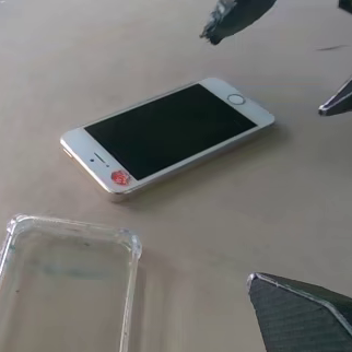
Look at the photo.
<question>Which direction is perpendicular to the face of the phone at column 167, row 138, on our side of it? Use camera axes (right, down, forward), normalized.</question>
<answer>[0.19, -0.72, -0.67]</answer>
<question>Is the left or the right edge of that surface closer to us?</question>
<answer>left</answer>
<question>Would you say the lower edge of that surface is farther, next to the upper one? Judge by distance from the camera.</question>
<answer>no</answer>
